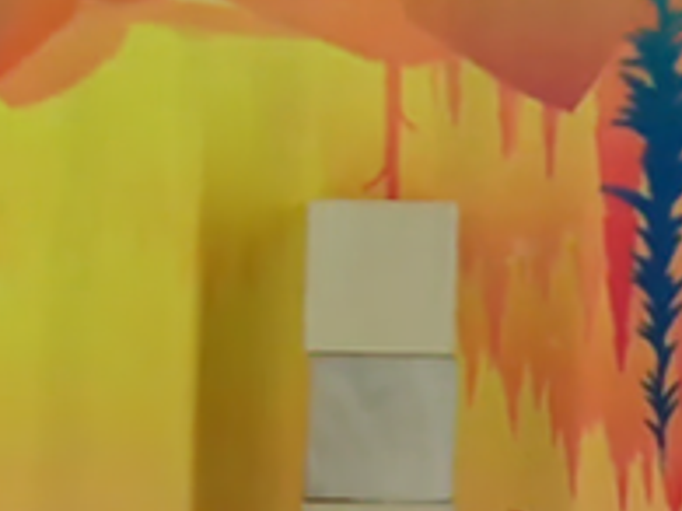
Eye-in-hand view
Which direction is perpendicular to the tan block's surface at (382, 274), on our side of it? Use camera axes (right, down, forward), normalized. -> [0.01, -0.05, -1.00]
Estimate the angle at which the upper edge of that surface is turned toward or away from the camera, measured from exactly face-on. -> 2 degrees away from the camera
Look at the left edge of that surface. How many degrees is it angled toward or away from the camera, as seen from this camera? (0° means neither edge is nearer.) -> 2 degrees toward the camera
